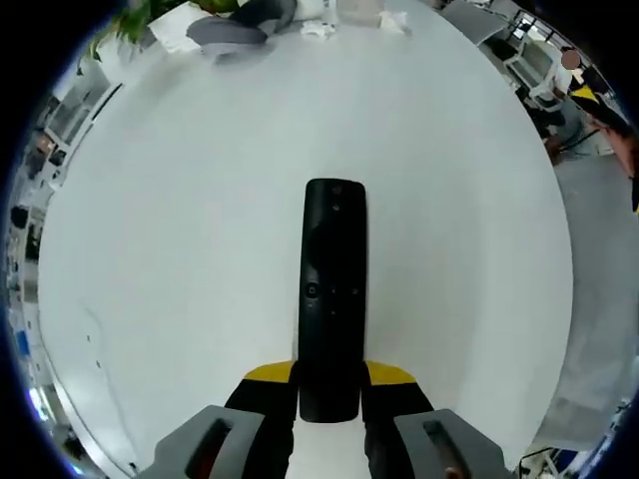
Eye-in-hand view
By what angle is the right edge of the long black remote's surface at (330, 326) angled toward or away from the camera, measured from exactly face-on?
4° away
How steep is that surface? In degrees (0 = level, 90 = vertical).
2°
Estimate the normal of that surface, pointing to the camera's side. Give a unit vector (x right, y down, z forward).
[0.01, -0.22, -0.97]
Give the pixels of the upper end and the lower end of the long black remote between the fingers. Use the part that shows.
(338, 179) and (326, 422)
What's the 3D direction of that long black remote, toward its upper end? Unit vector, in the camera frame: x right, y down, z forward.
[0.06, -0.97, 0.22]
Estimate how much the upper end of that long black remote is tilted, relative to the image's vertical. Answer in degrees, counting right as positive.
3
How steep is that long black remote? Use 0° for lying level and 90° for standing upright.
1°
